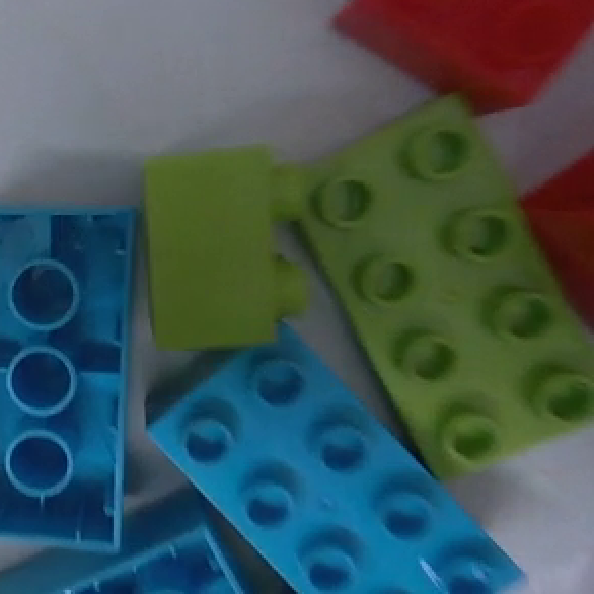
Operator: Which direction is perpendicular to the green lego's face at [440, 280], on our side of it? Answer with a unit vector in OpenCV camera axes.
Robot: [0.19, 0.11, -0.98]
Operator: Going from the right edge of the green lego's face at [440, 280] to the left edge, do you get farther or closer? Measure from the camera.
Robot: Closer.
